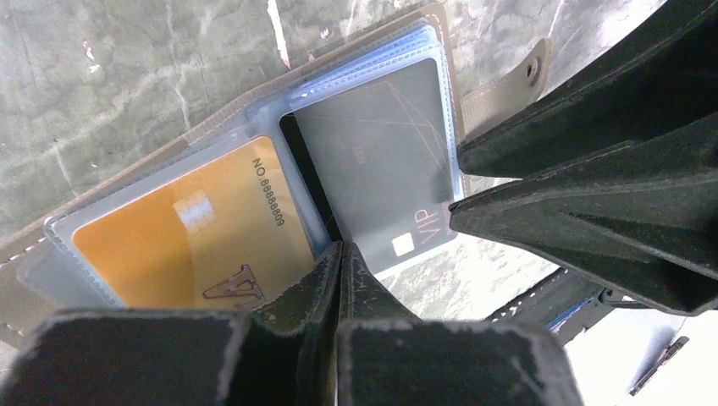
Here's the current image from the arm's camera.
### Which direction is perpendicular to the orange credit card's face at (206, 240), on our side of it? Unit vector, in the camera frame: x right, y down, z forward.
[0.44, 0.36, -0.83]

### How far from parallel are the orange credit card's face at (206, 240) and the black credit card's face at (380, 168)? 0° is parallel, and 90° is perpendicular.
4°

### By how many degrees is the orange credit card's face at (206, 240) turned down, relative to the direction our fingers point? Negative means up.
-27

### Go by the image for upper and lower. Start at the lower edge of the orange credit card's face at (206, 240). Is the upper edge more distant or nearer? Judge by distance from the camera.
Nearer

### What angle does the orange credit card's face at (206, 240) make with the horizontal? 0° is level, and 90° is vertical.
6°

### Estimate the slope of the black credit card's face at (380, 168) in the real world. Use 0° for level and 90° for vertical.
5°

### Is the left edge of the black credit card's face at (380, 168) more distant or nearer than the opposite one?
Nearer

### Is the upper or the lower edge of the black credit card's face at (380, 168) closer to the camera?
Upper

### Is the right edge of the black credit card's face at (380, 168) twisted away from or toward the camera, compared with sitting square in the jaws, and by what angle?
Away by 26°

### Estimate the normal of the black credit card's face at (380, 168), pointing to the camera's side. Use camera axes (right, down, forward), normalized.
[0.43, 0.41, -0.80]

